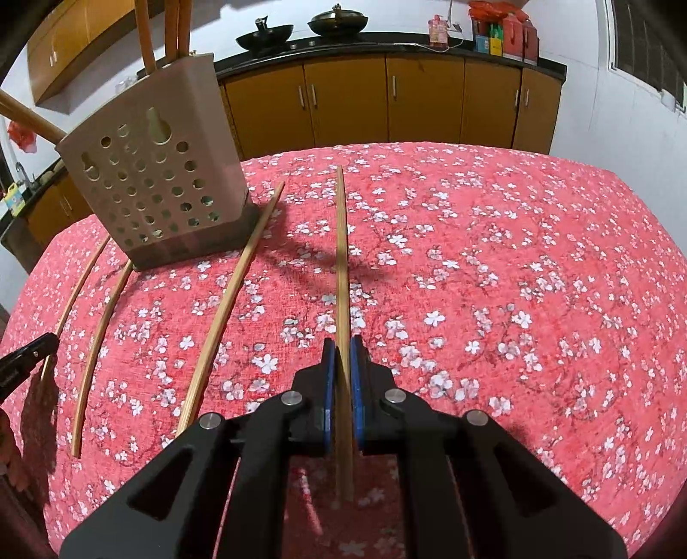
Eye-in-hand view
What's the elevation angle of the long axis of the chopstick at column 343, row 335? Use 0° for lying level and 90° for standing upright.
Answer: 0°
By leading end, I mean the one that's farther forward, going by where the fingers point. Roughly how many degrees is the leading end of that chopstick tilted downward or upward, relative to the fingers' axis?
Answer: 34° up
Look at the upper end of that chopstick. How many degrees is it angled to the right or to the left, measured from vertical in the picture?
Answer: 1° left
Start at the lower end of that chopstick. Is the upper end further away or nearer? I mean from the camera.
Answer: Further away
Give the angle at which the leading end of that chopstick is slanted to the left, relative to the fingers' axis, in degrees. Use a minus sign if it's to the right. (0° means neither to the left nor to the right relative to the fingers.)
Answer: 1
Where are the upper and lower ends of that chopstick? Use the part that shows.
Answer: column 341, row 166 and column 345, row 501
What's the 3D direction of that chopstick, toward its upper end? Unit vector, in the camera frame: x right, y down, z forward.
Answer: (-0.01, -0.76, 0.65)
